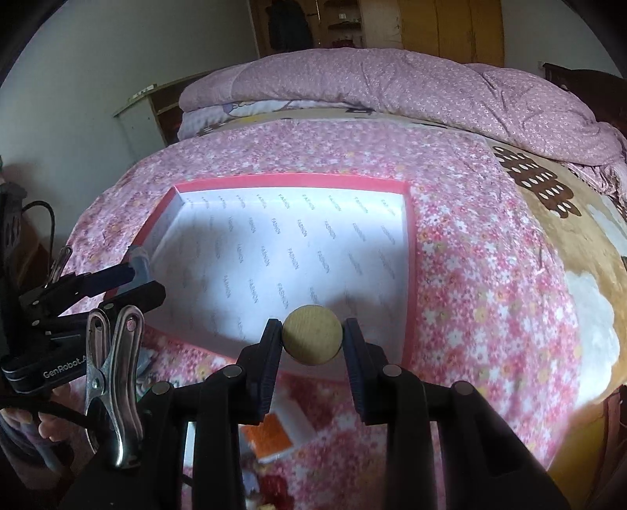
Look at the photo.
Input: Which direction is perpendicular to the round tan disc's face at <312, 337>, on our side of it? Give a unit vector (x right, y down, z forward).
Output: x=-0.08, y=-0.33, z=-0.94
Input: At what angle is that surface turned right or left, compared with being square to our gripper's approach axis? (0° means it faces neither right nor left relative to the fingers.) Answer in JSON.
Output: {"direction": "left", "degrees": 6}
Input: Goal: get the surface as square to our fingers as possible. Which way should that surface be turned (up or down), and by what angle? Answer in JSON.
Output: {"turn": "down", "degrees": 32}
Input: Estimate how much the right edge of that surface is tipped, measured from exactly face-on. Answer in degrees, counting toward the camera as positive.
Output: 5
